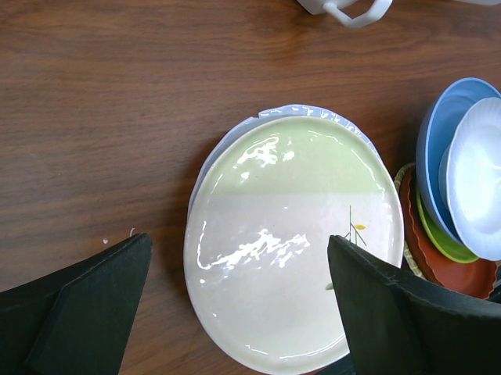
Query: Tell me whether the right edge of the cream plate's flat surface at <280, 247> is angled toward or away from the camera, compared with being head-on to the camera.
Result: Away from the camera.
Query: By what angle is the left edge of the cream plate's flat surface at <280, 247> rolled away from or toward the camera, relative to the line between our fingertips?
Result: 25° toward the camera.
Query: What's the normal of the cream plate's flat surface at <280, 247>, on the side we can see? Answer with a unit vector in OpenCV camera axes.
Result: [0.42, -0.02, -0.91]
